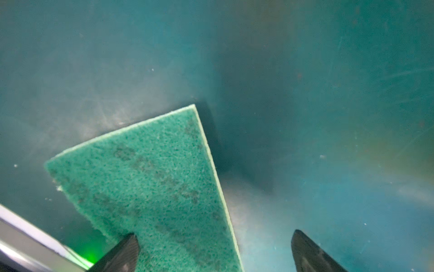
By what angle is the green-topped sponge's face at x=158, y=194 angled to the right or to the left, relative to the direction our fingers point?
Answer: right by 10 degrees
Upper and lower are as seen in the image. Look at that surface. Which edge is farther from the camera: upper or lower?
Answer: lower
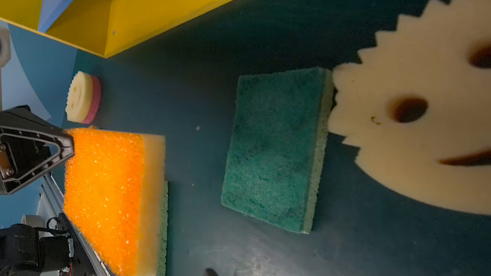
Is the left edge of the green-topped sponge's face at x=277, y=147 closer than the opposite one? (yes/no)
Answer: no
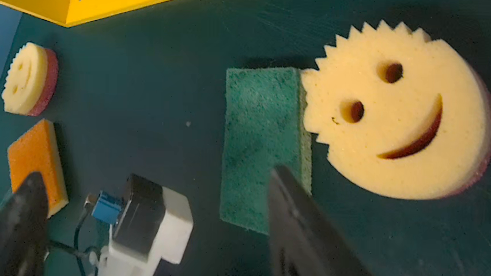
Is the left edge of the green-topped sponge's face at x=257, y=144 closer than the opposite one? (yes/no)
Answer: no
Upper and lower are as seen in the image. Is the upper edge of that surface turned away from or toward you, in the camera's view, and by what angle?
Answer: away by 5 degrees
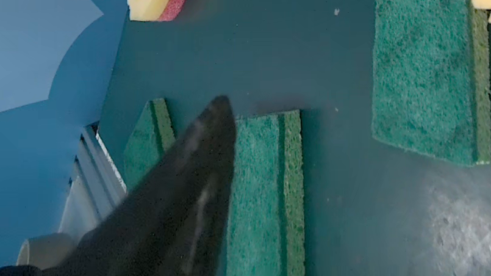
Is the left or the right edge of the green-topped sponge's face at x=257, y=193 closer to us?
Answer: right
